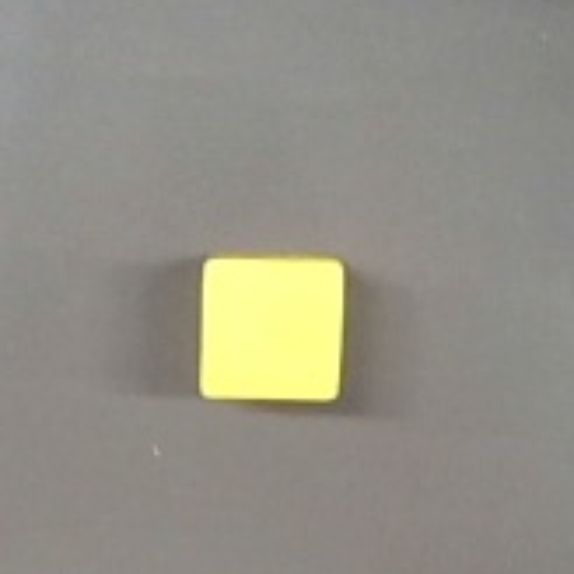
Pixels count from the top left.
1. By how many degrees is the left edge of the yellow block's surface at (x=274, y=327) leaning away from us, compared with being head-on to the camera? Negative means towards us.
-2
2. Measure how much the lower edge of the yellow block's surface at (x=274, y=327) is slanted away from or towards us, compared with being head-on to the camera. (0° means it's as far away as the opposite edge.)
3 degrees away from us
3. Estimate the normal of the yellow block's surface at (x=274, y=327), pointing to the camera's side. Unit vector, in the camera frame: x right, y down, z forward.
x=0.05, y=0.02, z=-1.00
